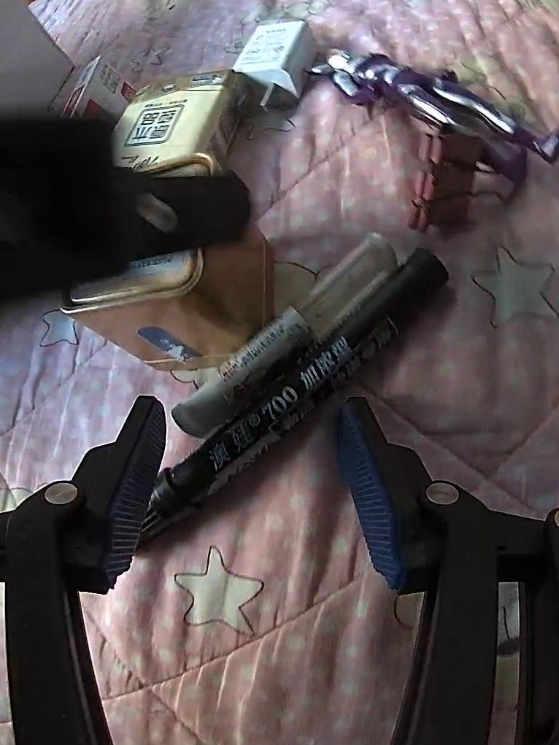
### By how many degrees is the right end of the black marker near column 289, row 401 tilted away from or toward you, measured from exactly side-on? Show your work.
Ends: right column 439, row 260; left column 129, row 530
Axis, left to right (right, down, forward): [0.75, -0.66, -0.02]
Result: Toward by 3°

